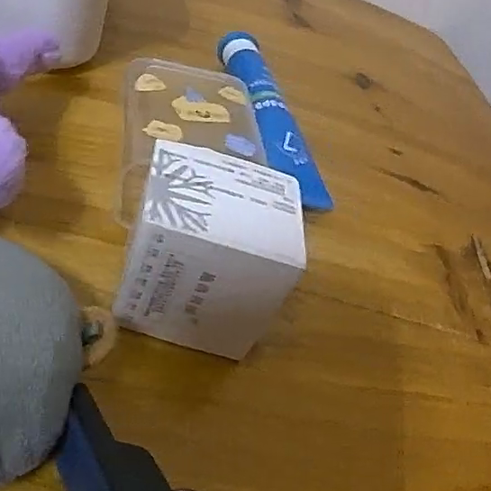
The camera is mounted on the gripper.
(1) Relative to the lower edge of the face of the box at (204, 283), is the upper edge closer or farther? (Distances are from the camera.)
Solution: closer
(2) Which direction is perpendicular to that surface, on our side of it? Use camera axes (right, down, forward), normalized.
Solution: [-0.01, 0.69, -0.73]
